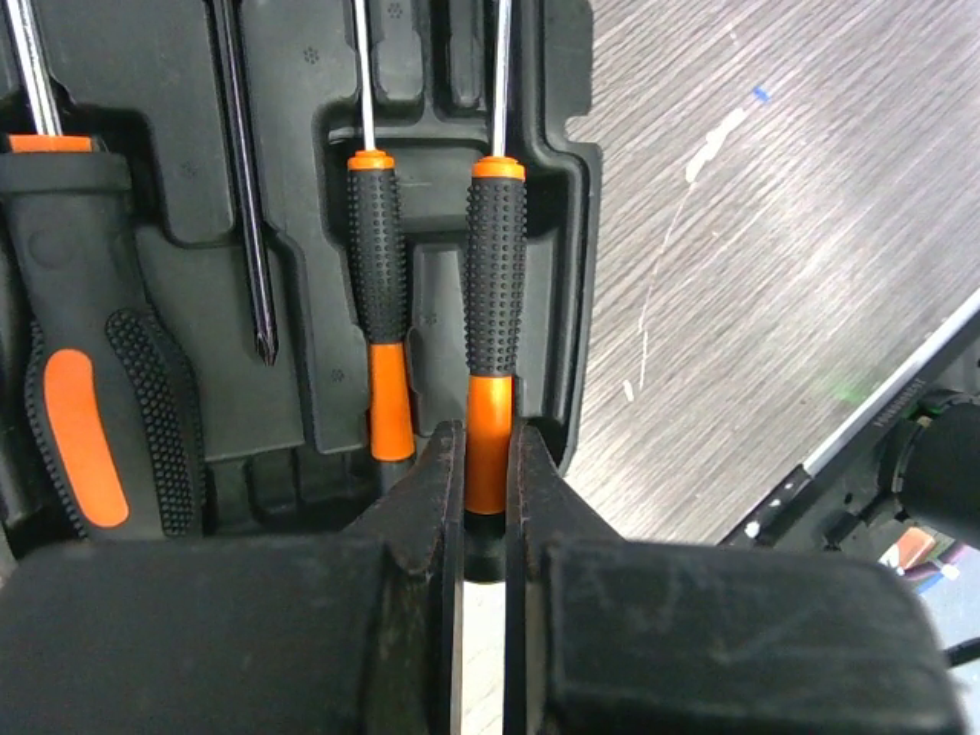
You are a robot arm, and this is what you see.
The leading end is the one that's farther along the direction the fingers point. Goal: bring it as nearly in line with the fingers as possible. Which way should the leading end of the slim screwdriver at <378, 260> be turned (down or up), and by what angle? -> turn it 56 degrees down
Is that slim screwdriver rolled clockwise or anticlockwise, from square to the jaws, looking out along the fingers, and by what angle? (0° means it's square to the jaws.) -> 3 degrees anticlockwise
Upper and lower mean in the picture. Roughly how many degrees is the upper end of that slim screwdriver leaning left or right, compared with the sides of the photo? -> 5 degrees left
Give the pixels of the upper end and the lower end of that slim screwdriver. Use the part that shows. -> <357, 0> and <396, 488>
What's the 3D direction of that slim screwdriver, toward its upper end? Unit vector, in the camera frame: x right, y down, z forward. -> (-0.03, -0.96, -0.27)
